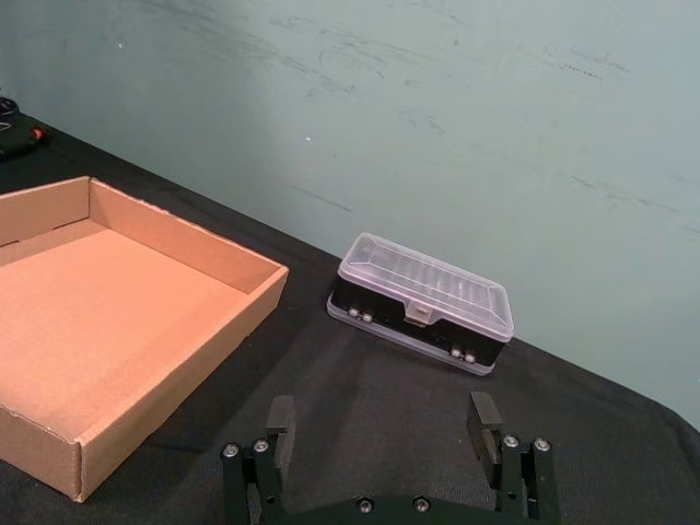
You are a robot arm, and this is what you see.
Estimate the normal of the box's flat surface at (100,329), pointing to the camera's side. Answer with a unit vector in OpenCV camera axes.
[0.31, -0.84, -0.44]
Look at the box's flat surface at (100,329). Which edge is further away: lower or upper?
Upper
